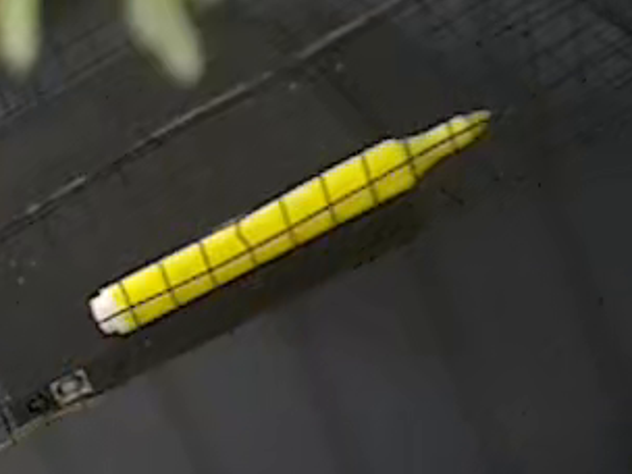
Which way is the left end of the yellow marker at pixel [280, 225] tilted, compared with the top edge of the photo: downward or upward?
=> downward
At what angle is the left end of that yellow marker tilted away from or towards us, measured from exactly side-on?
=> 12 deg towards us
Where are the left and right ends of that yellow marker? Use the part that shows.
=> [94, 323] and [491, 116]
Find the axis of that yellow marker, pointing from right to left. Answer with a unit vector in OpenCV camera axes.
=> [-0.87, 0.44, -0.22]
